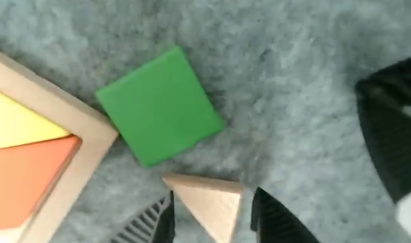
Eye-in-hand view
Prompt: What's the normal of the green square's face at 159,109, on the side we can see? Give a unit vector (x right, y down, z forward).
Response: (0.01, 0.56, -0.83)

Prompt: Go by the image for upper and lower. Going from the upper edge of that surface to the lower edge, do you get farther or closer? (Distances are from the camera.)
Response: farther

